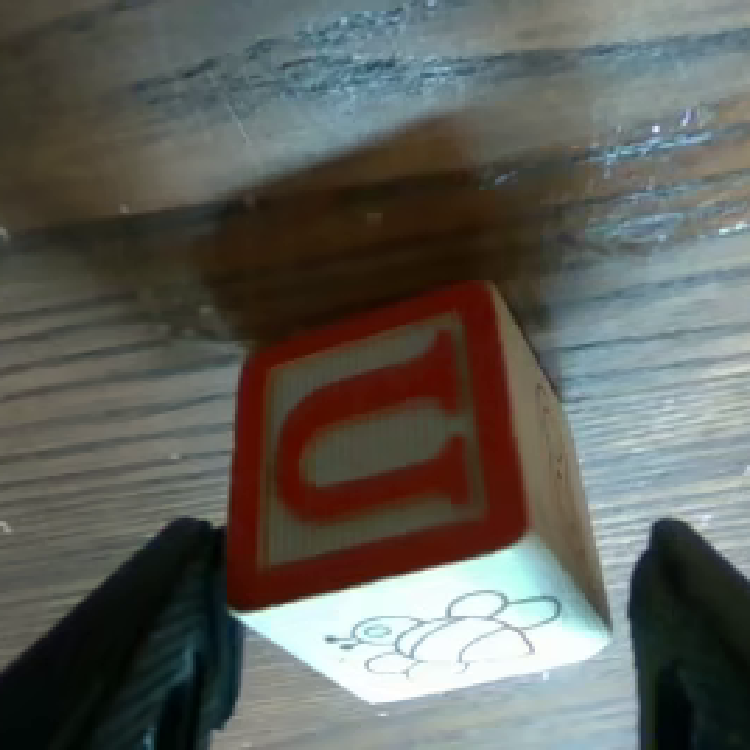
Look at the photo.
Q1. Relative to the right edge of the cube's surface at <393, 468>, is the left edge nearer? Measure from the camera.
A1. no

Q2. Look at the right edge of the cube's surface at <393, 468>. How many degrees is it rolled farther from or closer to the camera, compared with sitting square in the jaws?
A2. closer by 21 degrees

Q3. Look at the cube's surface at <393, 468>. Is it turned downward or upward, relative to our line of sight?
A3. up

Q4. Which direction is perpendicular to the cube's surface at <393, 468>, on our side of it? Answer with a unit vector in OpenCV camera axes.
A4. (-0.38, -0.41, -0.83)

